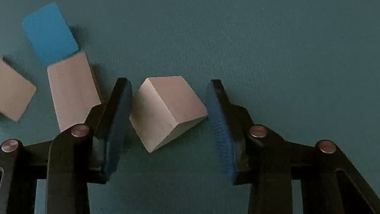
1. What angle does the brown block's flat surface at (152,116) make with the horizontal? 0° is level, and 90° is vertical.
40 degrees
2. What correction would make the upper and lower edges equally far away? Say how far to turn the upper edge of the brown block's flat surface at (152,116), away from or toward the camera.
turn it 12 degrees away from the camera
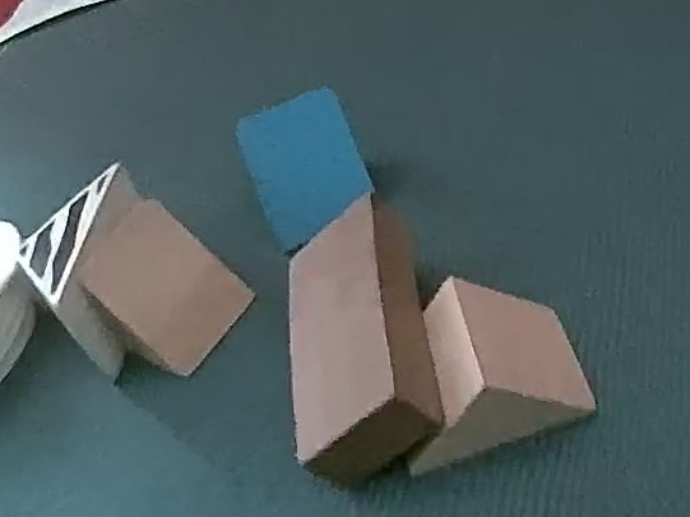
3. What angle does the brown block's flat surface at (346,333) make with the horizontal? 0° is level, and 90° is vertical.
25 degrees
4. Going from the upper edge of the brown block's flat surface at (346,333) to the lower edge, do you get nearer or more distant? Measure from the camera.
nearer
